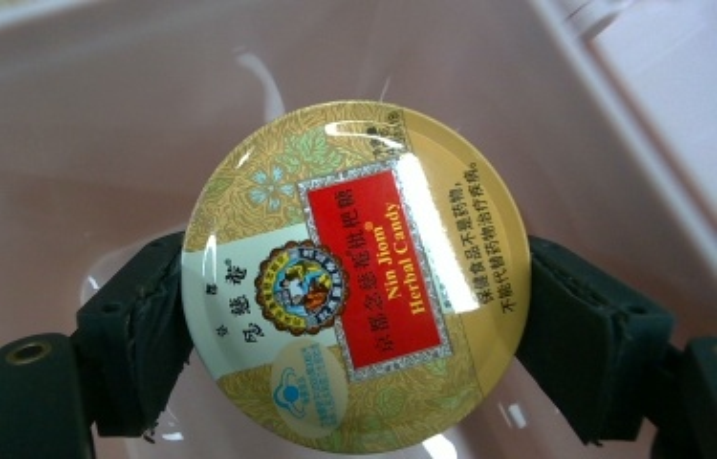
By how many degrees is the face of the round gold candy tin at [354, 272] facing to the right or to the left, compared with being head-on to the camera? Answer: right by 8°
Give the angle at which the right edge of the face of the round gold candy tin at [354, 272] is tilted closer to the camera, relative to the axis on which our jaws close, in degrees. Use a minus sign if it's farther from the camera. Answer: -2
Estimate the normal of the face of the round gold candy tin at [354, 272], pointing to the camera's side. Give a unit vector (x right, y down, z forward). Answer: [0.15, -0.07, -0.99]
